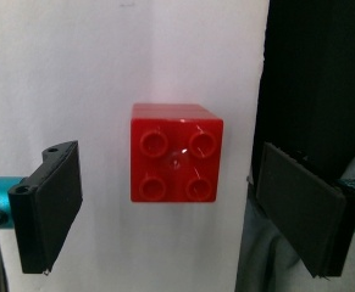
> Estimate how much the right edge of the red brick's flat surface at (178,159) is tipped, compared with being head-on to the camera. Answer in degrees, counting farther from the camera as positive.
7
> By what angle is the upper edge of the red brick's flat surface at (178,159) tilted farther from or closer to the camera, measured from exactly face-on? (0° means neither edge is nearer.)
18° closer
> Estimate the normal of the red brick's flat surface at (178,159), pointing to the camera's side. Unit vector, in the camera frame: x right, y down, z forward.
x=0.11, y=0.25, z=-0.96
